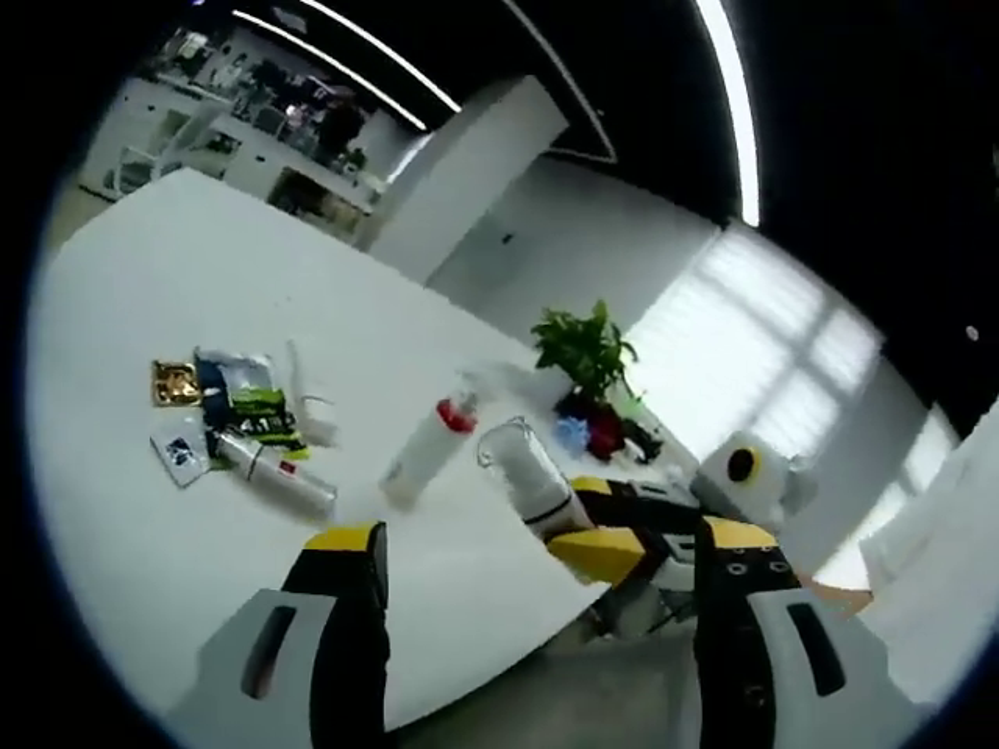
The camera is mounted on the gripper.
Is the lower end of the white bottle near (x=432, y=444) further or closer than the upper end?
Further.
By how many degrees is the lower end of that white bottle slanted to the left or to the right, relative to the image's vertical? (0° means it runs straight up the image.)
To the left by 39°.
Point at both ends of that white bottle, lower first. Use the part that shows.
(x=390, y=498) and (x=476, y=391)
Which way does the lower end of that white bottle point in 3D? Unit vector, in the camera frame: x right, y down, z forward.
[-0.63, 0.75, 0.20]
